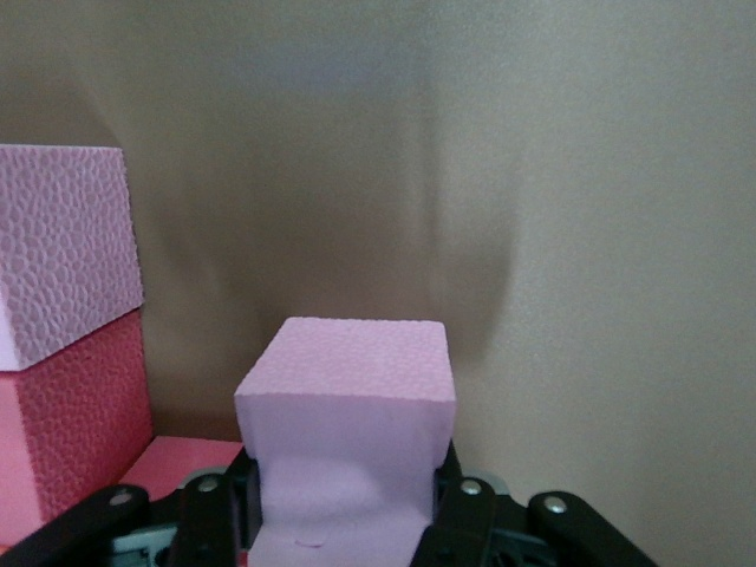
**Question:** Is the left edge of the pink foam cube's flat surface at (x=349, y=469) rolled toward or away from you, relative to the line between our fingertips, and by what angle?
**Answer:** away by 3°

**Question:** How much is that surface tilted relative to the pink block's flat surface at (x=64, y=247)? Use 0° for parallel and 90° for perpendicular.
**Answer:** 88°

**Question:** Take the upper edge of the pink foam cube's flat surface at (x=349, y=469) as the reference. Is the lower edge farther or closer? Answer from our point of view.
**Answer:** farther

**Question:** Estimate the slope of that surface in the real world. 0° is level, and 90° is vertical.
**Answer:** 1°

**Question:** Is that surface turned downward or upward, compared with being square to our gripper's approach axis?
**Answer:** down

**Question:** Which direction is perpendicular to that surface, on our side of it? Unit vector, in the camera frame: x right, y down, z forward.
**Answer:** x=-0.06, y=0.27, z=-0.96

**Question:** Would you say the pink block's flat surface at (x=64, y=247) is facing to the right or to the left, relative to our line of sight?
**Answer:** right

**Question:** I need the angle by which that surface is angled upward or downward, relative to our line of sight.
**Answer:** down by 1°

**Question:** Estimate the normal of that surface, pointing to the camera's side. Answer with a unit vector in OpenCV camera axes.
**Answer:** x=1.00, y=0.03, z=-0.09

